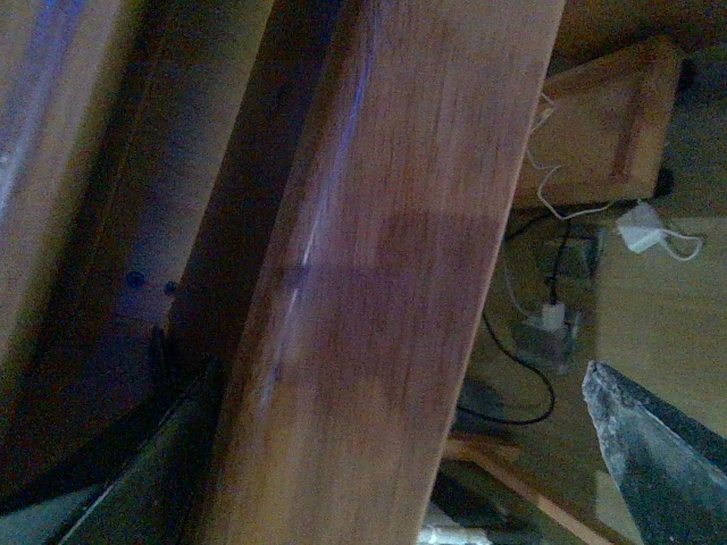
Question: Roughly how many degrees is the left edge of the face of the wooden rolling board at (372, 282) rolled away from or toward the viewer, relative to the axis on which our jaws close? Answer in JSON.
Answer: {"direction": "toward", "degrees": 18}

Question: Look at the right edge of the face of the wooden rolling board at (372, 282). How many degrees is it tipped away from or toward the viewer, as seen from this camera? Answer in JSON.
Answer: {"direction": "away", "degrees": 20}

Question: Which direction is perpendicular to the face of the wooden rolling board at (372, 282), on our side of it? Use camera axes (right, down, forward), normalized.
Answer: (0.33, 0.06, -0.94)

